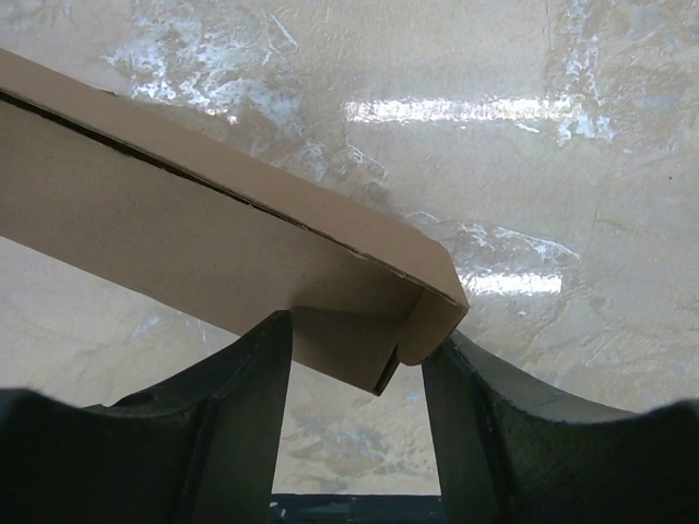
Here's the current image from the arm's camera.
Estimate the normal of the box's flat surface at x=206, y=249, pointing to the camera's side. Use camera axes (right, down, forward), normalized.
(-0.11, 0.41, -0.90)
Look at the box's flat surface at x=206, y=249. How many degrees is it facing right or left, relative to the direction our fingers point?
6° left
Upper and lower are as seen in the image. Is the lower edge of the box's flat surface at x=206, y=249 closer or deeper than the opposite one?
Deeper
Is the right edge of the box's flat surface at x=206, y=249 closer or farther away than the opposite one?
Closer
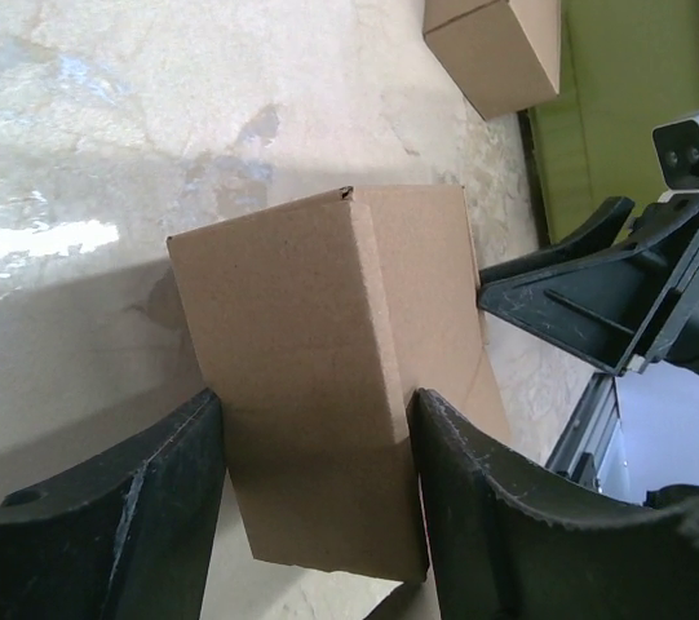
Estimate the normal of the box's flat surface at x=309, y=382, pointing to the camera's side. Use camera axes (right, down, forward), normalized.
(-0.35, 0.21, -0.91)
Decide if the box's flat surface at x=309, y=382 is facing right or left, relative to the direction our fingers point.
Left
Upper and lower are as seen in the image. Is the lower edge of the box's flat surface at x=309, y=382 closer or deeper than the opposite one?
Deeper
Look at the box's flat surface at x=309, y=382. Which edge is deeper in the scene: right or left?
The left edge
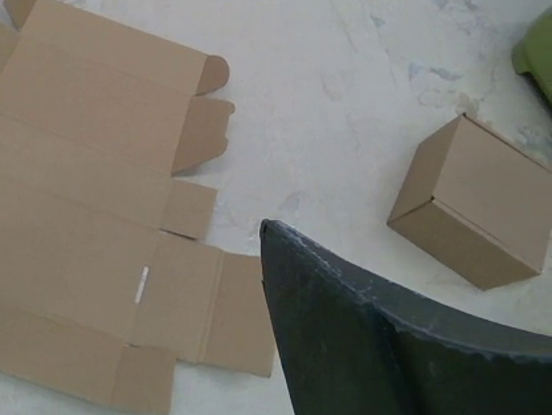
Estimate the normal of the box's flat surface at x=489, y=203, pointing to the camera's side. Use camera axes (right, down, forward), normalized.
(0.41, -0.35, -0.84)
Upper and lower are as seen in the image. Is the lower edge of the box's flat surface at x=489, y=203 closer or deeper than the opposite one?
Closer
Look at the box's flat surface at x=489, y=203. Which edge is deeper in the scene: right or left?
The right edge
